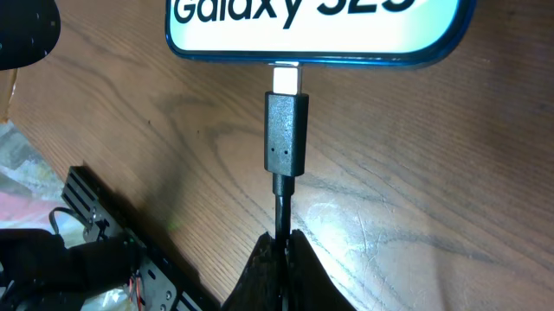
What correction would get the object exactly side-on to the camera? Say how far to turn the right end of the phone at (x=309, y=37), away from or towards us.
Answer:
Turn it 25° away from us.
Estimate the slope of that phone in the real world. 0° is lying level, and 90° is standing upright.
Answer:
5°.
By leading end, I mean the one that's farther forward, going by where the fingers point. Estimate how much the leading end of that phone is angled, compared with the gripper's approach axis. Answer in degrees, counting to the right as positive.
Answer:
-64
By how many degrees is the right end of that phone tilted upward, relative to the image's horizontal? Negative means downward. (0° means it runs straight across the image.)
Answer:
1
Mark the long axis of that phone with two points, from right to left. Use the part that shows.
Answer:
(x=467, y=36) and (x=166, y=39)
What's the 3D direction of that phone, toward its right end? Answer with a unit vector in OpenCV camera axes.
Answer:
x=0.90, y=0.16, z=-0.40
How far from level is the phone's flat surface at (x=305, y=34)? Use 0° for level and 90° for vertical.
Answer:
11°.
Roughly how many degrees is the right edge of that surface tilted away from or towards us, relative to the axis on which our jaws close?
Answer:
26° towards.
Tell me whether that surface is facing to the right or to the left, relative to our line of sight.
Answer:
Left.
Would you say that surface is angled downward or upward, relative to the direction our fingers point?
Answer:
Up.
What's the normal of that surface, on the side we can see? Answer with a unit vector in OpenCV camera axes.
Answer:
x=-0.43, y=0.16, z=-0.89
